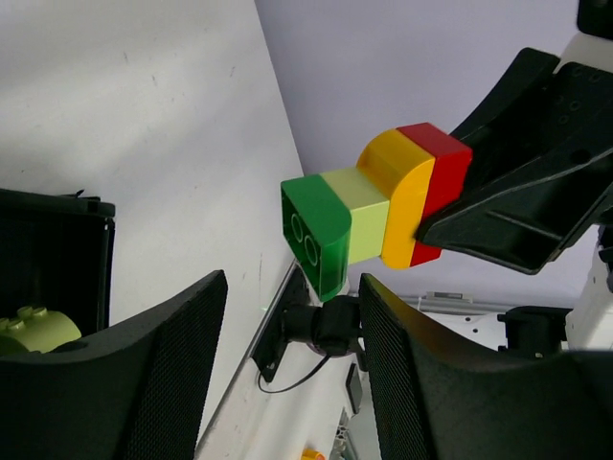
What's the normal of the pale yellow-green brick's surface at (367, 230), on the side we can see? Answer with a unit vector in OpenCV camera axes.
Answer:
x=0.35, y=0.56, z=-0.75
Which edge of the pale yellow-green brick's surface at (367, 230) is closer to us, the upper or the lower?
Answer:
upper
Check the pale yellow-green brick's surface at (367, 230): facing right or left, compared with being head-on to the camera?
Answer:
right
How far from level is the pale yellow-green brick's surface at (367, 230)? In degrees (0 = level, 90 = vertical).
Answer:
51 degrees
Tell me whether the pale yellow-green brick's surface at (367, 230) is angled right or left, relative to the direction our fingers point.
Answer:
right
